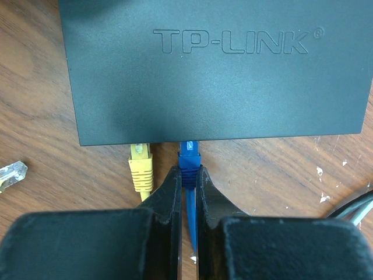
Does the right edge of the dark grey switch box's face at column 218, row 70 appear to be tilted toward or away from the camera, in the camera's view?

away from the camera

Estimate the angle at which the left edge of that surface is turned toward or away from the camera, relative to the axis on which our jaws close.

toward the camera by 7°

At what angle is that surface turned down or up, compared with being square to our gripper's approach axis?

up by 33°

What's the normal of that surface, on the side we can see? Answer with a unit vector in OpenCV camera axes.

x=0.10, y=0.28, z=-0.95

